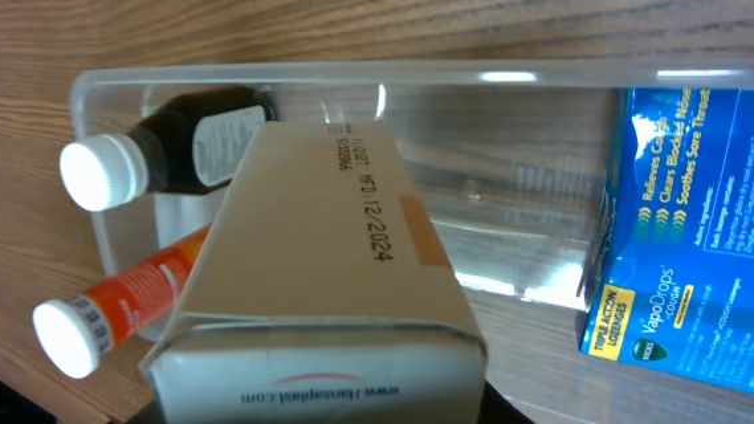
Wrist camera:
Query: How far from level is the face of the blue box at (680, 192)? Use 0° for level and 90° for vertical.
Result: 5°.
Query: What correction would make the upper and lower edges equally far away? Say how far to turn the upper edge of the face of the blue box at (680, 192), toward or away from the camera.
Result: Turn it 13° away from the camera.
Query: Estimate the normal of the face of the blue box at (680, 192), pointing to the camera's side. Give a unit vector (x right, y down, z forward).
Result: x=-0.39, y=0.26, z=-0.88
